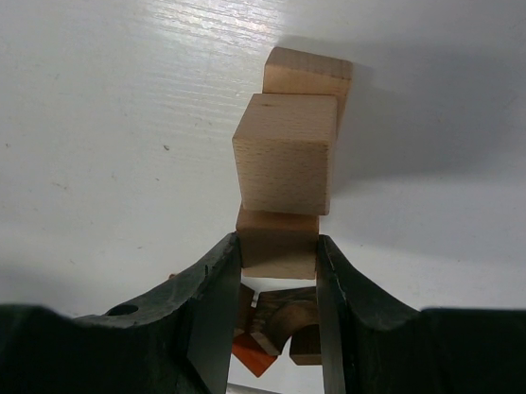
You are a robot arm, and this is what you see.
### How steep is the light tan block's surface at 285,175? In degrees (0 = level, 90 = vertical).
1 degree

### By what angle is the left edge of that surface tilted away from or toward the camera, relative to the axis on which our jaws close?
9 degrees away

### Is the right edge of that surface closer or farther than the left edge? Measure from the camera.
closer

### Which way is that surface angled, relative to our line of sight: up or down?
down

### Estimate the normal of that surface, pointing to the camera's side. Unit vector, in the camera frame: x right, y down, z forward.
(-0.22, 0.67, -0.71)

